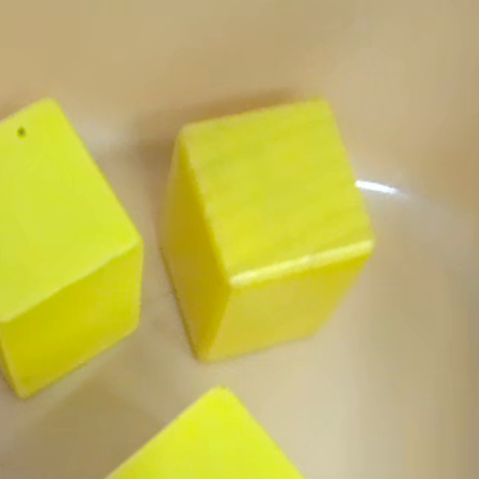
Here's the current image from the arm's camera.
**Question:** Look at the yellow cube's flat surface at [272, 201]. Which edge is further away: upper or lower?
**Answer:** The upper edge.

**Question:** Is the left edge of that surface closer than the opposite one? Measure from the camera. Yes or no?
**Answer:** Yes.

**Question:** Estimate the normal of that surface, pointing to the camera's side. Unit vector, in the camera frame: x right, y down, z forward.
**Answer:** [0.20, -0.52, -0.83]

